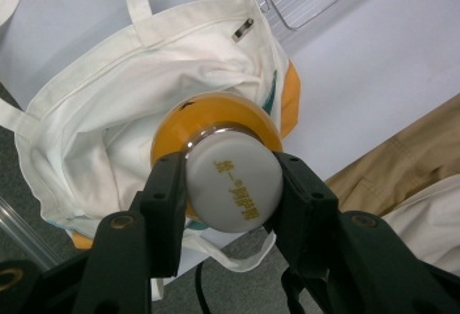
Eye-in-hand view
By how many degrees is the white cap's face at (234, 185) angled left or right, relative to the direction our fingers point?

Left by 1°.

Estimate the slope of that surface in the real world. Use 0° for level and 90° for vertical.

3°.

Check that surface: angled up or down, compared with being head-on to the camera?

Down.

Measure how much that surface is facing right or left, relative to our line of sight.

Right by 6°.

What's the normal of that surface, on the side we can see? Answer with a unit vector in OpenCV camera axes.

x=0.08, y=0.14, z=-0.99

